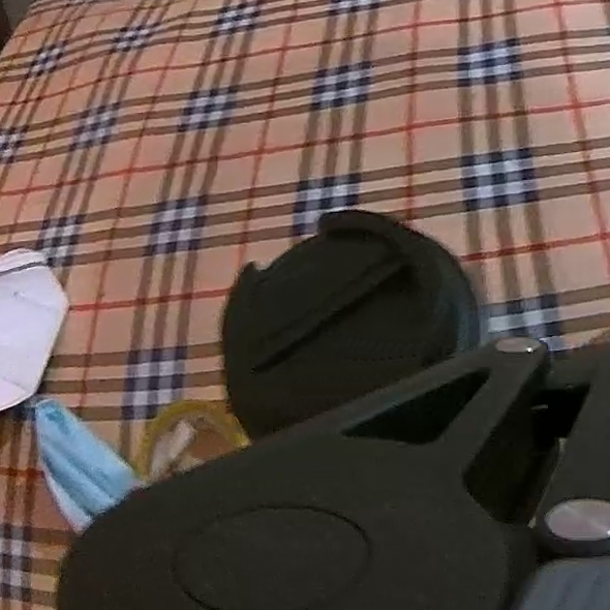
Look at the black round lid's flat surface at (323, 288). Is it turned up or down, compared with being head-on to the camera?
up

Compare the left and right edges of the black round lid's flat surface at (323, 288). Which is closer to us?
right

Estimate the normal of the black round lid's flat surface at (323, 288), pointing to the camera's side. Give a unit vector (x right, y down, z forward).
x=-0.40, y=-0.60, z=-0.70

